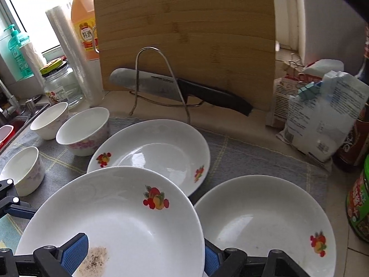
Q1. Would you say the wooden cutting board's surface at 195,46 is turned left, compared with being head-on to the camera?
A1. yes

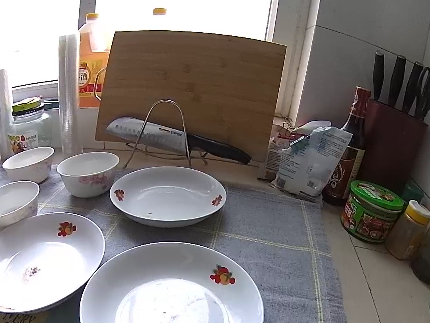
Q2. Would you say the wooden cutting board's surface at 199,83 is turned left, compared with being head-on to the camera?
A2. yes

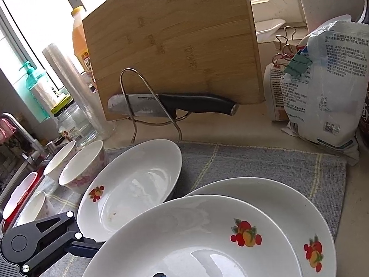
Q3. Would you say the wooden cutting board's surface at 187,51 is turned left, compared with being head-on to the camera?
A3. yes

